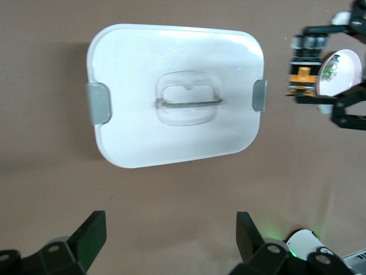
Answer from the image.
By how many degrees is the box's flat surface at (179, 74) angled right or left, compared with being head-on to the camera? 19° right
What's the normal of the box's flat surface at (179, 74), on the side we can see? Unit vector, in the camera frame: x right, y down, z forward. [0.34, 0.24, -0.91]
